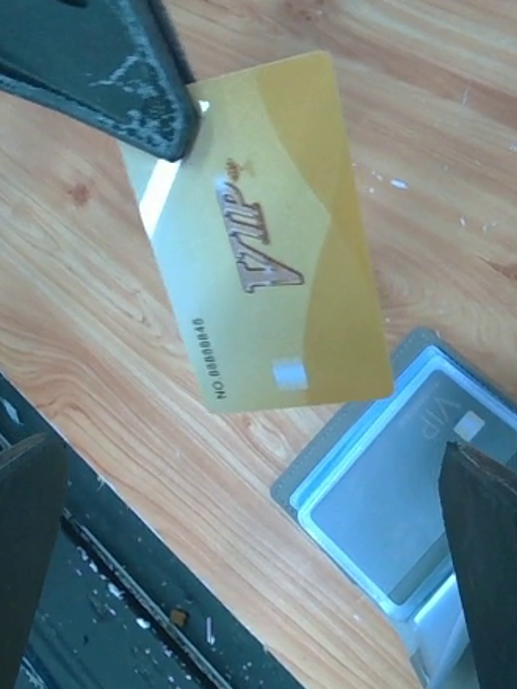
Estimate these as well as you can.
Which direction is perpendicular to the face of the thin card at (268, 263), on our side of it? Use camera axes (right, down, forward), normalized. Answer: [-0.24, 0.43, -0.87]
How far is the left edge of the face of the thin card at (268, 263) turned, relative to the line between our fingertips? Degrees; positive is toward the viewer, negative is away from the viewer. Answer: -12
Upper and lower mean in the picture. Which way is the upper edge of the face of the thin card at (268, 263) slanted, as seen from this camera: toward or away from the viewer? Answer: Toward
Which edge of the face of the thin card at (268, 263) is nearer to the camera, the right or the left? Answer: Right
